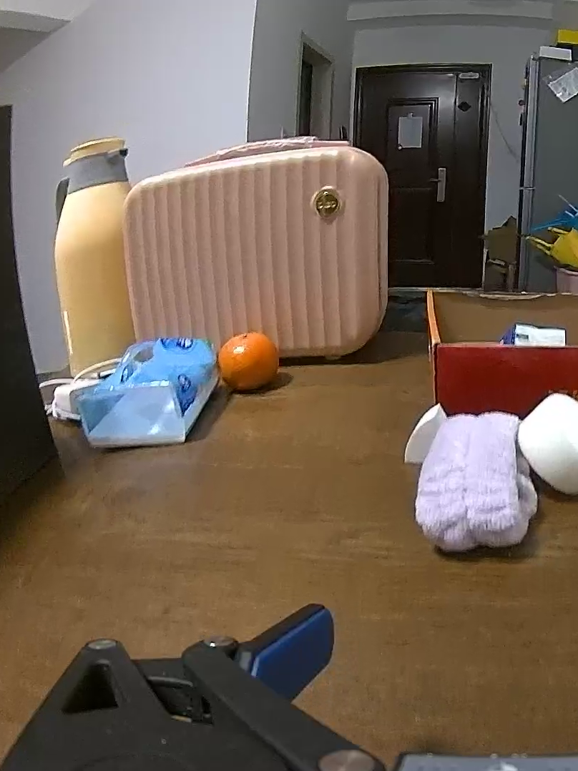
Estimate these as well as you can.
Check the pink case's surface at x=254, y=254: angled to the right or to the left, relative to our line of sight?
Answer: To the left.
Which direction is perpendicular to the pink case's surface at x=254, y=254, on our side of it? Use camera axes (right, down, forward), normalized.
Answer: [-0.27, 0.35, -0.90]
